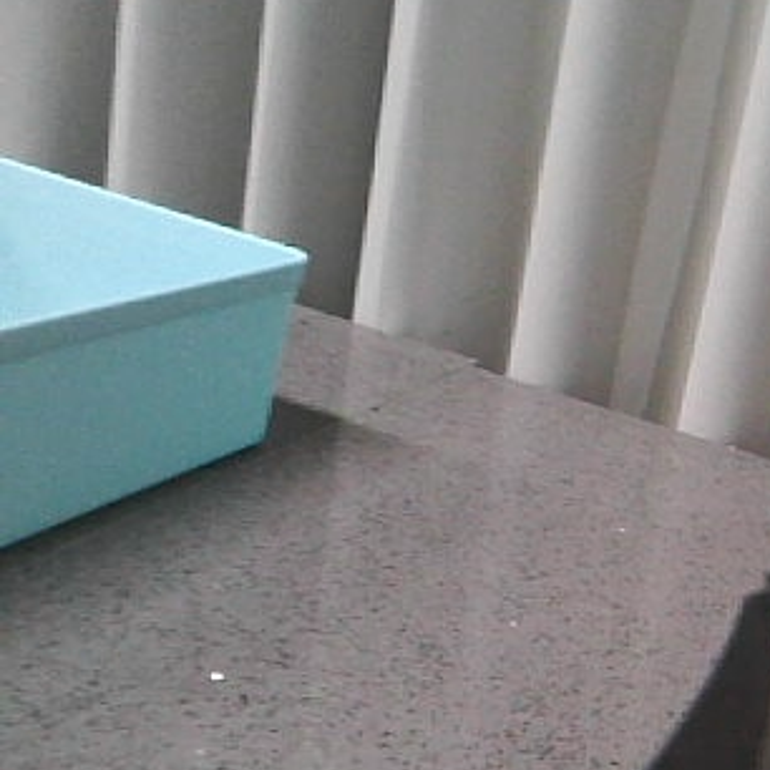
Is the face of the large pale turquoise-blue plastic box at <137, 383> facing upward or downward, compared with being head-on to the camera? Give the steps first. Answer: Normal (right, down, forward): [0.80, 0.36, -0.48]
Result: Downward
